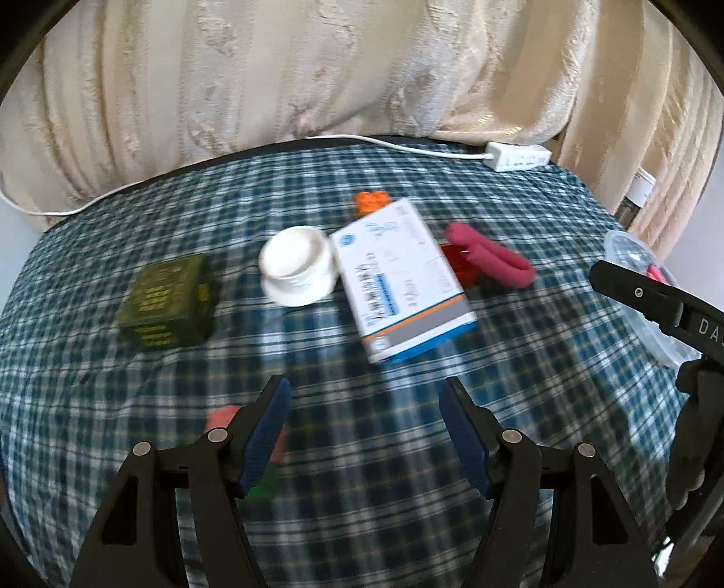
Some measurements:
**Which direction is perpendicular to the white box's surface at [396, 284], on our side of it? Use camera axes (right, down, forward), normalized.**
[-0.37, -0.36, -0.85]

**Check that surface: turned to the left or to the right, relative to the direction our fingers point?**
left

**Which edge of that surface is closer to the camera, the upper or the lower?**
lower

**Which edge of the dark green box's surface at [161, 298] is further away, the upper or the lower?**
upper

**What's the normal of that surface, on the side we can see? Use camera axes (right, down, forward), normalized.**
[0.01, -0.68, -0.73]

